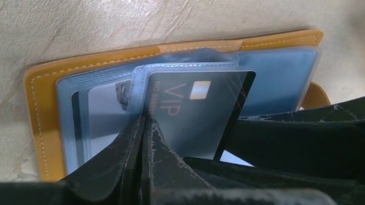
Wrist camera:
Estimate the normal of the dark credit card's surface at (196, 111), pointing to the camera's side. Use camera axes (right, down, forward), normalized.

[0.38, 0.58, -0.72]

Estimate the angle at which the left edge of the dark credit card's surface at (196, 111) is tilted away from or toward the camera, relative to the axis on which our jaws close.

19 degrees toward.

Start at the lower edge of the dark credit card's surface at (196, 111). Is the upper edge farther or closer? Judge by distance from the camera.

Closer.

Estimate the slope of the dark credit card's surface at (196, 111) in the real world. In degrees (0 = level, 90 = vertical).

8 degrees.

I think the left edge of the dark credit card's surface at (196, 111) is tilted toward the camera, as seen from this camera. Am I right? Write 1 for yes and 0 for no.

1

